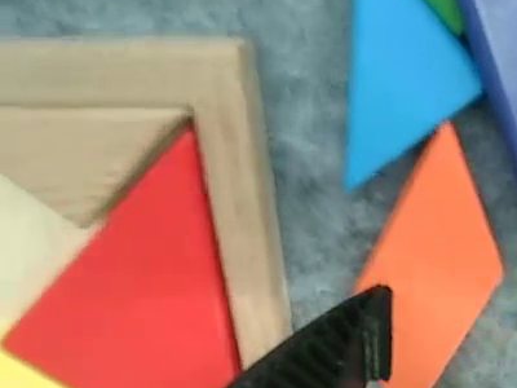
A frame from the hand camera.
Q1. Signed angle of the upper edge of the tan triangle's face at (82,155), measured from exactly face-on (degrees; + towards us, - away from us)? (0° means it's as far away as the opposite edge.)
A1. 22

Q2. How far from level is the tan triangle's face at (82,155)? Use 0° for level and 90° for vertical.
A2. 3°

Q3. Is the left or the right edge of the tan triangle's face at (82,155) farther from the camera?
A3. left

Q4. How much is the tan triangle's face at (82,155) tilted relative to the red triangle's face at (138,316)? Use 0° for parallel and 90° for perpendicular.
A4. 3°

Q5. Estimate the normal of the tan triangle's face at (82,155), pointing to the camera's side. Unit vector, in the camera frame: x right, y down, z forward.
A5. (-0.28, 0.38, -0.88)

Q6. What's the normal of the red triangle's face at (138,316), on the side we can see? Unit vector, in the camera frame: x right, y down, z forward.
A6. (-0.24, 0.42, -0.88)

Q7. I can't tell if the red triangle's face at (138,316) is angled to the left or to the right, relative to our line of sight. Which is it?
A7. left

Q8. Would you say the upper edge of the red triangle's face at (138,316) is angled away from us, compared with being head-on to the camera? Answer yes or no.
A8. no

